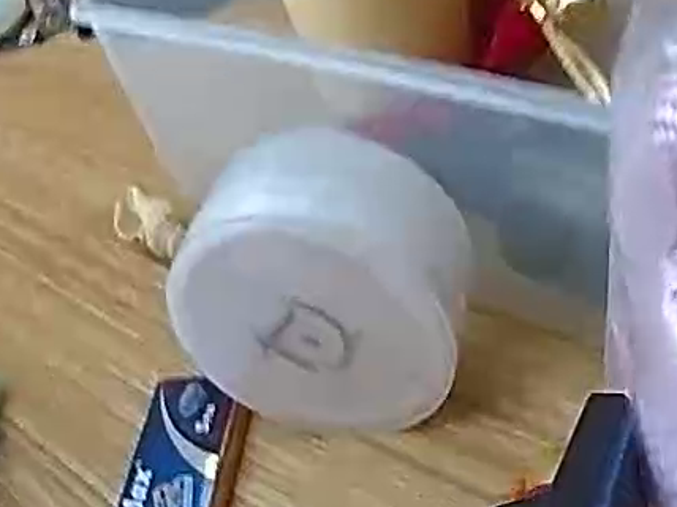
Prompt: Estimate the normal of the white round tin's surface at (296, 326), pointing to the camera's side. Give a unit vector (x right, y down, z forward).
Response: (-0.28, 0.63, -0.72)

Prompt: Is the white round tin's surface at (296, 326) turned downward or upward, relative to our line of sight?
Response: Down.

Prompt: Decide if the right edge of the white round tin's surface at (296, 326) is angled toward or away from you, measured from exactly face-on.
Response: Toward.

